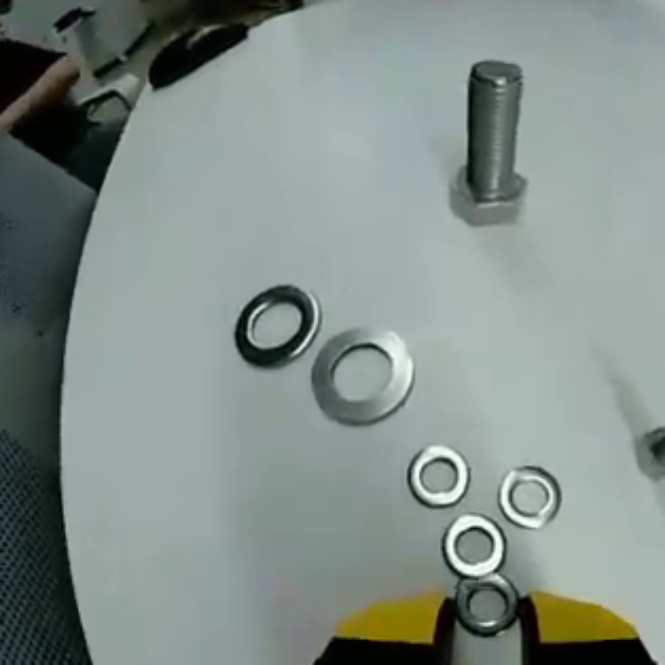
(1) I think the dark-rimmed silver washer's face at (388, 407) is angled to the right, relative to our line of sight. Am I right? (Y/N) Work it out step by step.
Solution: Normal (right, down, forward): x=-0.29, y=-0.52, z=-0.80
Result: N
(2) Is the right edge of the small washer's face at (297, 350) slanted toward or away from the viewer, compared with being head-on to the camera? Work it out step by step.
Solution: Normal (right, down, forward): x=-0.27, y=-0.53, z=-0.80
Result: toward the viewer
